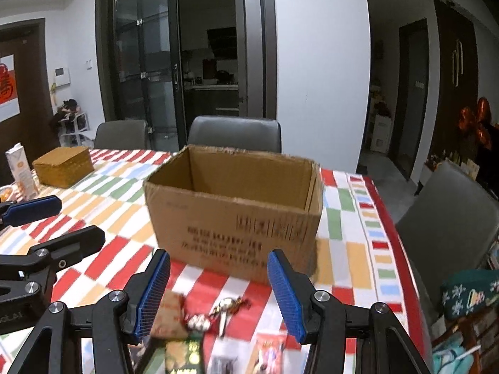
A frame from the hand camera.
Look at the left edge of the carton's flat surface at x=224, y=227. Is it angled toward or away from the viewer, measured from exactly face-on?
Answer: Away from the viewer.
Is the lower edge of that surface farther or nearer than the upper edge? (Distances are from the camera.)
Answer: Farther.
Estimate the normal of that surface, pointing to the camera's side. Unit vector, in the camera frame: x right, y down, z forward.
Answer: x=-0.25, y=0.50, z=-0.83
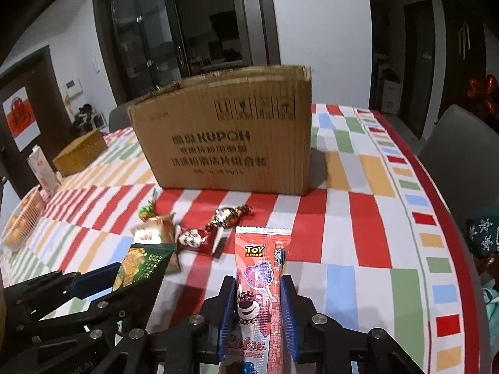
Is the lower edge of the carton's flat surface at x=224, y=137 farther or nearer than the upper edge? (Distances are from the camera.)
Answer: Farther.
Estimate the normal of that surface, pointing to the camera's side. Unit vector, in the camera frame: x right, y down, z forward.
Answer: x=-0.25, y=0.65, z=-0.71
